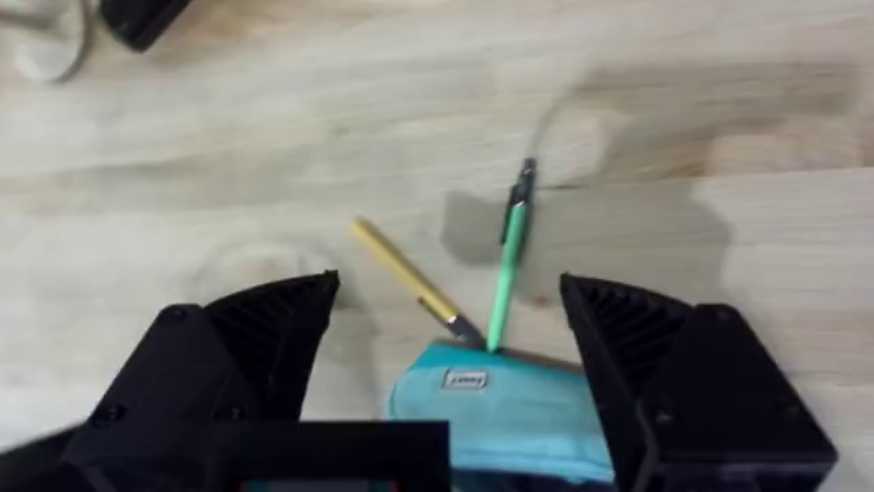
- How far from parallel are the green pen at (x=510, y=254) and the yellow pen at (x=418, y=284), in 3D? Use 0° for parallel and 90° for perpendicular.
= 57 degrees
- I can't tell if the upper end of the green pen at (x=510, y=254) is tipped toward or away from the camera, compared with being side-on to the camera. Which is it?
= toward
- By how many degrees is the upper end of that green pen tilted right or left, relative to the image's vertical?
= right by 10 degrees
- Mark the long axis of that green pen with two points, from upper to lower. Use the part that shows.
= (x=528, y=158) and (x=492, y=351)
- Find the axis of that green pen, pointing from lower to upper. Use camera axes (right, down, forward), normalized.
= [0.15, -0.97, -0.19]
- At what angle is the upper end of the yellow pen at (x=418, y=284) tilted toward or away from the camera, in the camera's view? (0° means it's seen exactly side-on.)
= away by 7 degrees
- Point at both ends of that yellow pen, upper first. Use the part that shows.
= (x=354, y=220) and (x=481, y=348)
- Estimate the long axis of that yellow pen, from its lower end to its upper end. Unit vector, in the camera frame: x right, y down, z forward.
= [-0.70, -0.70, 0.14]
